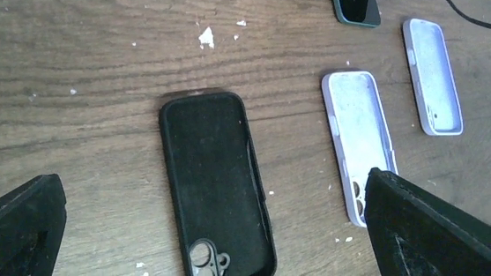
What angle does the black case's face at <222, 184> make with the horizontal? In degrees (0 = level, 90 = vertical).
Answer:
1 deg
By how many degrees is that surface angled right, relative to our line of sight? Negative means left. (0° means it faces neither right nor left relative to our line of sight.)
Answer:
28
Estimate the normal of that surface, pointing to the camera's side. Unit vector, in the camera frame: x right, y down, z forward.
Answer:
(0.53, -0.08, -0.85)
